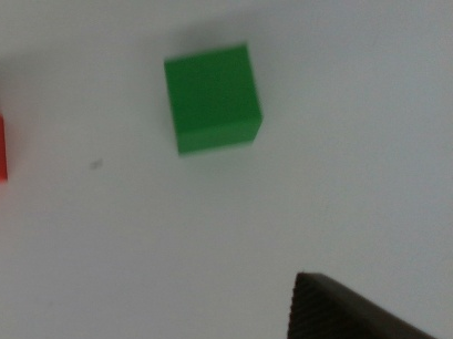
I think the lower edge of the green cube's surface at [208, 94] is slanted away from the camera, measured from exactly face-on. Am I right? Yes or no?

No.

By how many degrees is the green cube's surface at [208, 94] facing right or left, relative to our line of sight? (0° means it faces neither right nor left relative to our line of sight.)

1° right.

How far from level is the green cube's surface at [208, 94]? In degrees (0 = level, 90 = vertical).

1°.

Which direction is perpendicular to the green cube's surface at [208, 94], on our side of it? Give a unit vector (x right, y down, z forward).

[0.06, -0.20, -0.98]

